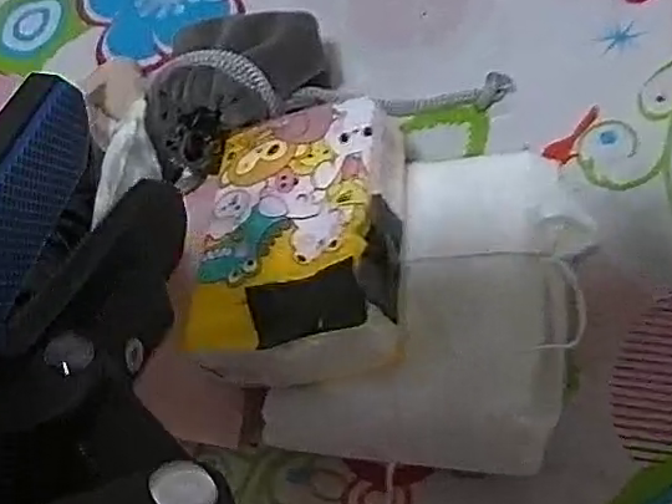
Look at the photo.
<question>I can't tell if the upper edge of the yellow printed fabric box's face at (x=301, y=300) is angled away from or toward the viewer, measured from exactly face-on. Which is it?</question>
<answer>away</answer>
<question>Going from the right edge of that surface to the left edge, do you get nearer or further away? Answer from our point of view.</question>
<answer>further away</answer>
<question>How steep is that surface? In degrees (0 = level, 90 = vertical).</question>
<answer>12°</answer>
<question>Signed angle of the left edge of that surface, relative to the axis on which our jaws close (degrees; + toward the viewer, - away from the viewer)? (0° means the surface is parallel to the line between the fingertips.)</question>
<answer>-21</answer>
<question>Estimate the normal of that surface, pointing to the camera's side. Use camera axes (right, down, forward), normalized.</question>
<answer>[-0.40, -0.47, -0.79]</answer>
